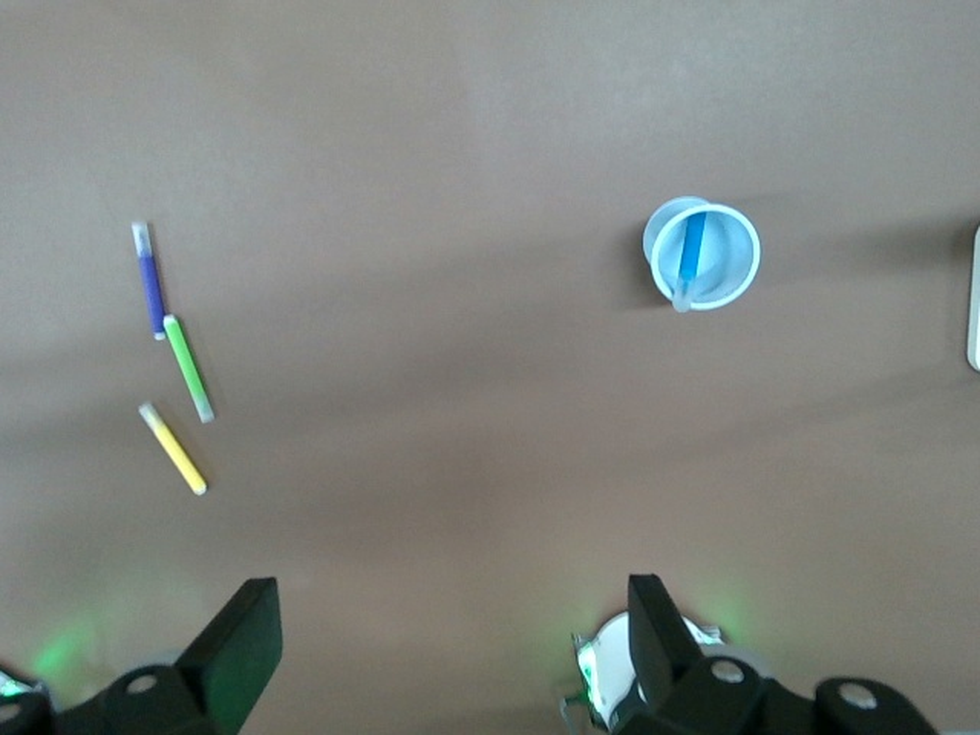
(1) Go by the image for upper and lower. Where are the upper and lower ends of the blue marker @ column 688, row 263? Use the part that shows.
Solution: column 698, row 212 and column 679, row 311
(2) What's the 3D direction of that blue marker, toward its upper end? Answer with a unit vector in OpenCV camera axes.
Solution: x=0.31, y=-0.82, z=0.49
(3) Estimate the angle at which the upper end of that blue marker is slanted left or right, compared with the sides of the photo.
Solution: right by 11°
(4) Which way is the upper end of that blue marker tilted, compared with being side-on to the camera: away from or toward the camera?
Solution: away
